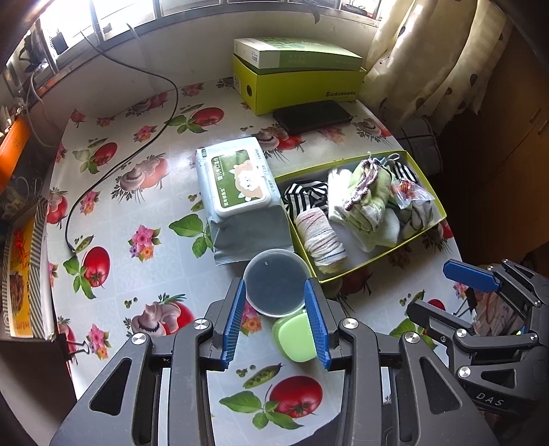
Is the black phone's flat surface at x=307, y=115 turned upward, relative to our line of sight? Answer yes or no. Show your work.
Normal (right, down, forward): x=0.06, y=-0.39, z=-0.92
Result: Yes
